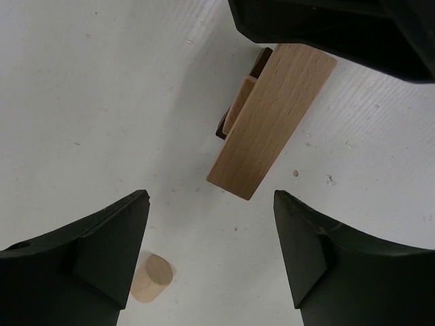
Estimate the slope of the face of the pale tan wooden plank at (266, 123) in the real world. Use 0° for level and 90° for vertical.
1 deg.
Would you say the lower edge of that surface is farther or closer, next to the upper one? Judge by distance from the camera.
Farther.
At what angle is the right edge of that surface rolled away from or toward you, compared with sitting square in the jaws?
Toward me by 5 deg.
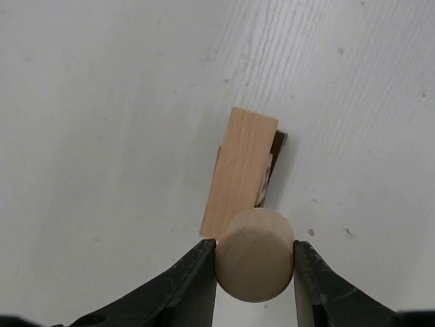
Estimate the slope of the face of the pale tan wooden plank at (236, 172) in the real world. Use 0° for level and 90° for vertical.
1 deg.
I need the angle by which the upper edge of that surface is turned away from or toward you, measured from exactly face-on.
Toward me by 6 deg.
